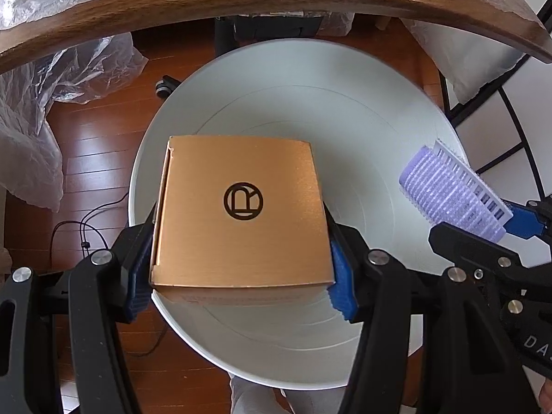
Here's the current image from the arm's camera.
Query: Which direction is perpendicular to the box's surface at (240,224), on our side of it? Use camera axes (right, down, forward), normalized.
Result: x=0.16, y=-0.42, z=-0.89
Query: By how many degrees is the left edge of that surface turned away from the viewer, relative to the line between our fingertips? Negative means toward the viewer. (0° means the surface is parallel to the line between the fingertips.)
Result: -2
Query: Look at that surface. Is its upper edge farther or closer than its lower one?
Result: Farther
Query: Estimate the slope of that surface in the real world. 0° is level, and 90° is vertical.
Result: 12 deg
